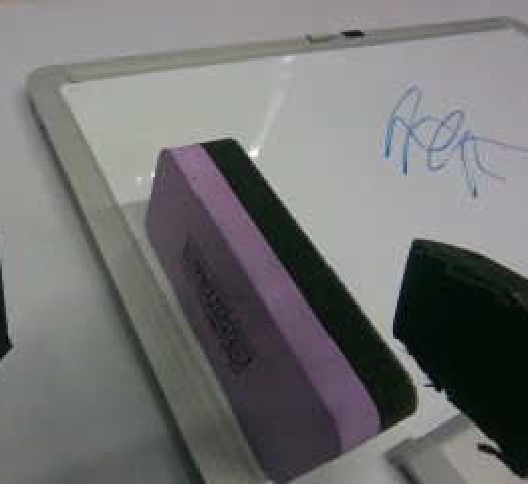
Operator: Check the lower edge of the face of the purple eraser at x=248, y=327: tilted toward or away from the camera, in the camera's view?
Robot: Away from the camera
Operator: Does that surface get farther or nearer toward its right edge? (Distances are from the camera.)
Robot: Nearer
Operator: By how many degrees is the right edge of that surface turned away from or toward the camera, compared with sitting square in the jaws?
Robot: 64° toward the camera
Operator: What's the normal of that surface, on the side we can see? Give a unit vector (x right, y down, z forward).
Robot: x=-0.79, y=0.19, z=-0.59
